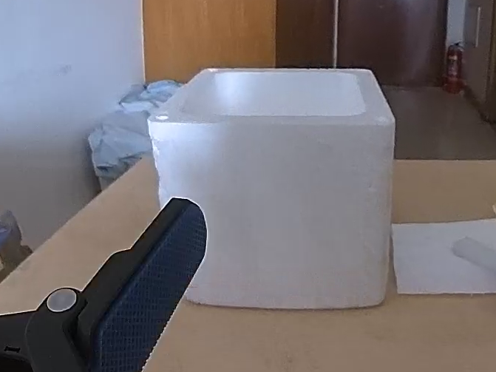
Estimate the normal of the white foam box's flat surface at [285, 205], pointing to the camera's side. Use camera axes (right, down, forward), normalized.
x=-0.16, y=0.44, z=-0.88
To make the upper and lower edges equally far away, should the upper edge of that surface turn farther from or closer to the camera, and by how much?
Turn it 29 degrees farther from the camera.
